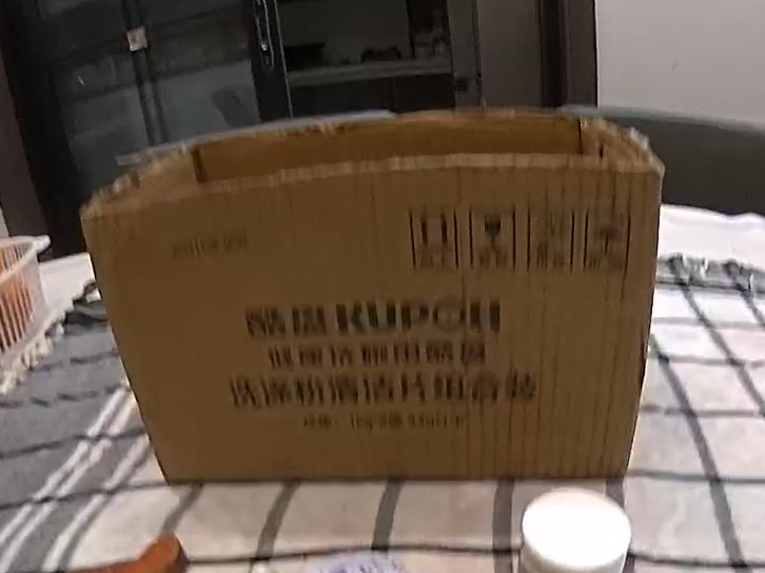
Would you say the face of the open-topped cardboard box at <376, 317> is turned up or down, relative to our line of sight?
Down.
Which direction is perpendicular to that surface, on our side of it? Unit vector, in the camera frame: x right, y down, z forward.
(-0.12, 0.42, -0.90)
